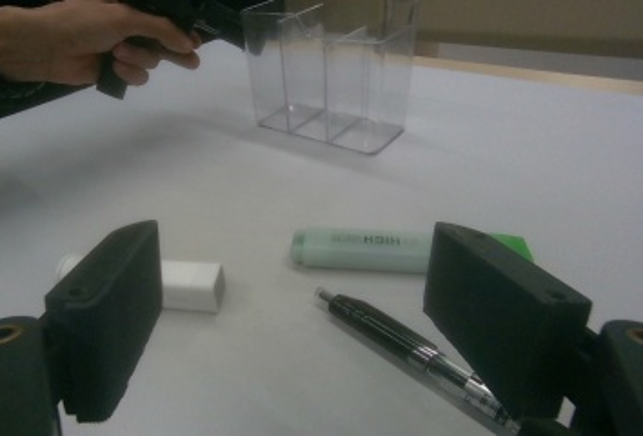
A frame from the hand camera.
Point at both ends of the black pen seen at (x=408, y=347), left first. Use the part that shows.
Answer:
(x=318, y=287) and (x=523, y=423)
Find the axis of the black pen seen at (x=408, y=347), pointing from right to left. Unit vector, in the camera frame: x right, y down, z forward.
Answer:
x=-0.75, y=-0.39, z=0.53
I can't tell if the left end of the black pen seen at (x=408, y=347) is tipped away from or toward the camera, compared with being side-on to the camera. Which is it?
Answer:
Away from the camera.
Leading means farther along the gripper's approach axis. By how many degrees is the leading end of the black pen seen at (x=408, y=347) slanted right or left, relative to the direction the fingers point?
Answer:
Left by 42°.
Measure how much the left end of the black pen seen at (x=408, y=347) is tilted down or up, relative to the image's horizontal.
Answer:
Up by 33°.
